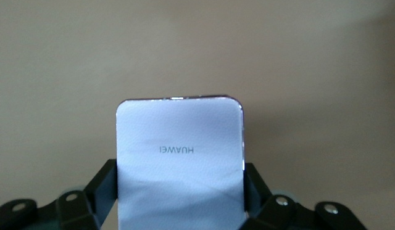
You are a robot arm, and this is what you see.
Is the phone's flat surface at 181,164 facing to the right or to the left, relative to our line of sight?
Left.
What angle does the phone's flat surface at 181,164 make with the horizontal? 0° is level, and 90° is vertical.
9°.
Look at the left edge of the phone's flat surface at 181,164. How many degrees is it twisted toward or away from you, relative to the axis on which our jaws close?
Away by 7°.
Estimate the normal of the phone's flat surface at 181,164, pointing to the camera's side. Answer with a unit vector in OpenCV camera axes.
(-0.12, 0.07, -0.99)
